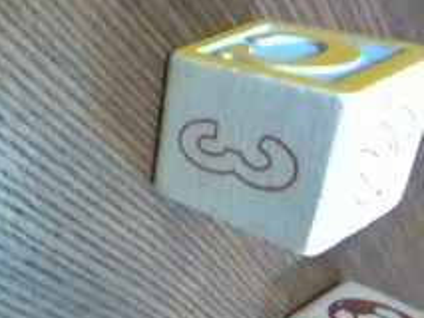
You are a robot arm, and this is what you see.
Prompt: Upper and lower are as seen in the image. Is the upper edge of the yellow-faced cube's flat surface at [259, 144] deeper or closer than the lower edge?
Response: Closer

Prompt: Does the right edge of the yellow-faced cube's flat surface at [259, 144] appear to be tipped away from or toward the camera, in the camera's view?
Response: Toward the camera

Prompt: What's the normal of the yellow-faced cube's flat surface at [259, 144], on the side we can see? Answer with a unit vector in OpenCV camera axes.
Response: [-0.53, 0.29, -0.80]

